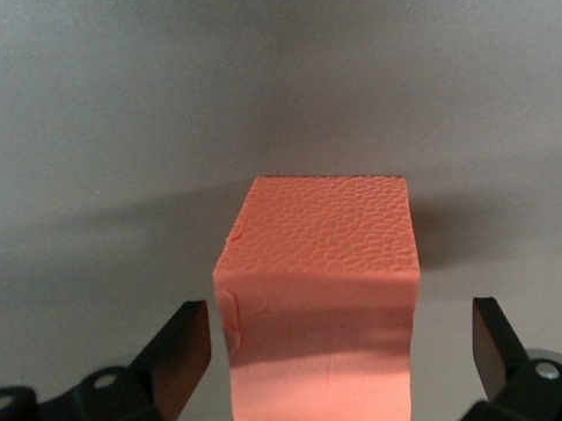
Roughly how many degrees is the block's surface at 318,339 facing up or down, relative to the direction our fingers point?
14 degrees down

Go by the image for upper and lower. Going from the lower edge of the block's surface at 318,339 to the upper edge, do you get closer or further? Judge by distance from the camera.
closer

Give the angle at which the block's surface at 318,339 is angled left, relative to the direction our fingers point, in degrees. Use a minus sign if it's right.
0

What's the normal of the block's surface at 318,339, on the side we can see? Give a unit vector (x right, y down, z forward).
x=-0.16, y=0.48, z=-0.86

